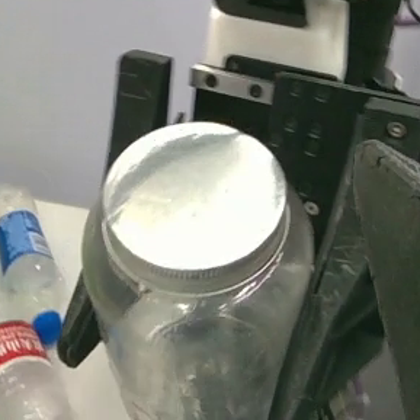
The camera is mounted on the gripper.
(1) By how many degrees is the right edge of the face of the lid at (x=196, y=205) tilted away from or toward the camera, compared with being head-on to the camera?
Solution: 3 degrees toward the camera
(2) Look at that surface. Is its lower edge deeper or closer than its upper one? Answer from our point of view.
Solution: closer
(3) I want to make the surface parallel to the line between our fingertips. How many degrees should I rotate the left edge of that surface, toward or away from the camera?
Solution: turn it 3 degrees toward the camera
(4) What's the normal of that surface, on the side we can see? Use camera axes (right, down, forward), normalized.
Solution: [-0.02, -0.59, -0.81]
